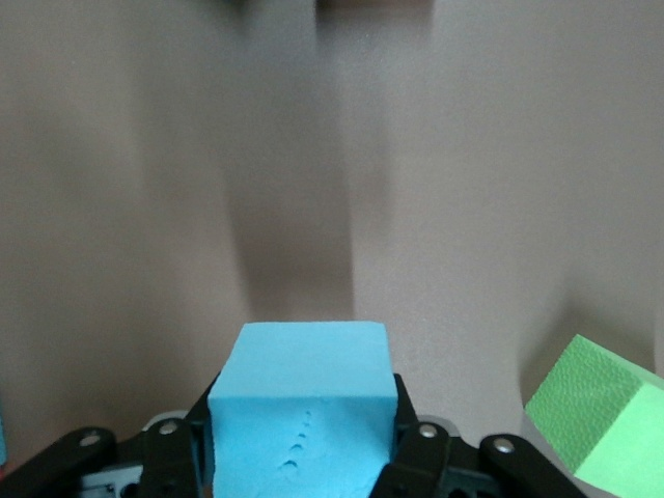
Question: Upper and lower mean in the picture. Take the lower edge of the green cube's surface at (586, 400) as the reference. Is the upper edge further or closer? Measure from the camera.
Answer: Further

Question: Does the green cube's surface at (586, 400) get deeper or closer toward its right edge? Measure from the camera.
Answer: Closer

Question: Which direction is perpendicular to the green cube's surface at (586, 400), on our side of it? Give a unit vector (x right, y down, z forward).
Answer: [-0.88, -0.48, -0.05]

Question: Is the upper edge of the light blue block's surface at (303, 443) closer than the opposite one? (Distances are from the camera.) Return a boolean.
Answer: True

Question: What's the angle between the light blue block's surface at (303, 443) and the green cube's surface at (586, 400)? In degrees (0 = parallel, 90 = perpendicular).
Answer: 88 deg

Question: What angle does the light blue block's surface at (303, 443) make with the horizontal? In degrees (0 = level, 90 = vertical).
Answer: 3 deg

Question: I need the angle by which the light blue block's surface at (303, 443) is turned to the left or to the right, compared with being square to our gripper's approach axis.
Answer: 0 deg

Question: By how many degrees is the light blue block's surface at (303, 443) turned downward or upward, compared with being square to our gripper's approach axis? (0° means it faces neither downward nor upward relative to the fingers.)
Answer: 6 deg down

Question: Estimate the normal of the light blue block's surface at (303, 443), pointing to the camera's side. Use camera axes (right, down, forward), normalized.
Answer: [-0.01, 0.19, -0.98]

